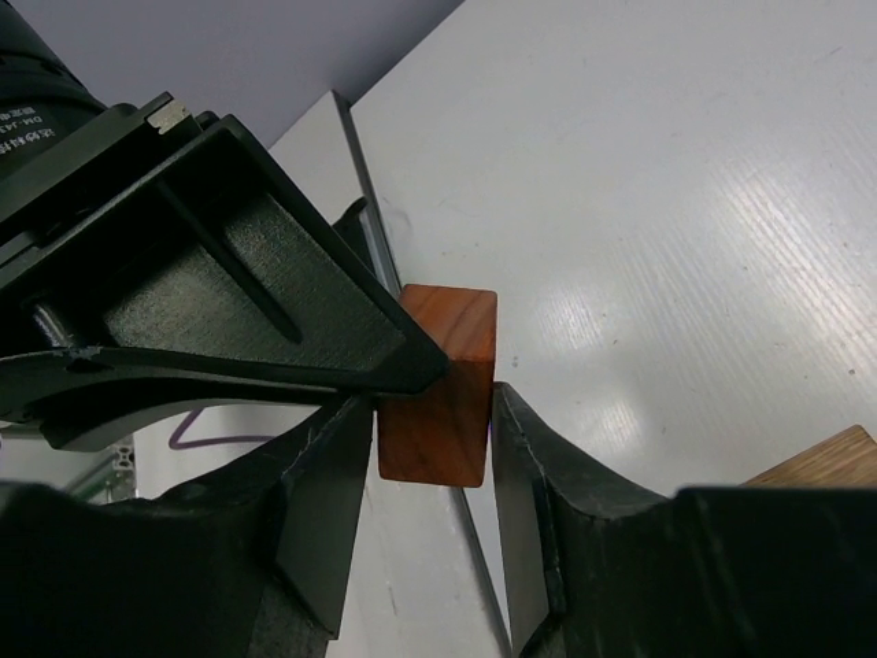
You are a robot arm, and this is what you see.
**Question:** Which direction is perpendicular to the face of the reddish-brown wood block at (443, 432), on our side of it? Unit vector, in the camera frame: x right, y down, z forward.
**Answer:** [-0.07, 0.44, -0.89]

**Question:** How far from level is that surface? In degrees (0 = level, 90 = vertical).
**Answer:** 50 degrees.

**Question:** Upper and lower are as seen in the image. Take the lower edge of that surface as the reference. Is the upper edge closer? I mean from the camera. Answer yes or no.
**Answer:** Yes.

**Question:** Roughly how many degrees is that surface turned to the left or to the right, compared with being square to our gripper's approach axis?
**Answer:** To the left by 2 degrees.

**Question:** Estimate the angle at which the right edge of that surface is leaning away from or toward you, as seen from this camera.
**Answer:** Toward me by 4 degrees.

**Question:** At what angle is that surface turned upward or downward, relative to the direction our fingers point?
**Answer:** Upward by 24 degrees.

